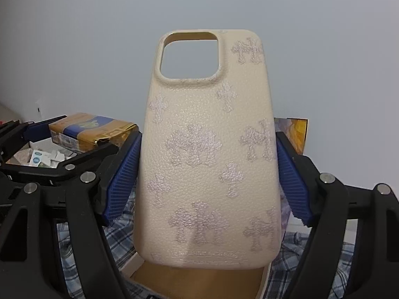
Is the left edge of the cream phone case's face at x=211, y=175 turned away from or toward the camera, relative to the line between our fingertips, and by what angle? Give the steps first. Normal (right, down, forward): [-0.09, -0.25, -0.96]
Line between the fingertips: [1.00, 0.01, -0.02]
Result: Away from the camera by 4 deg.
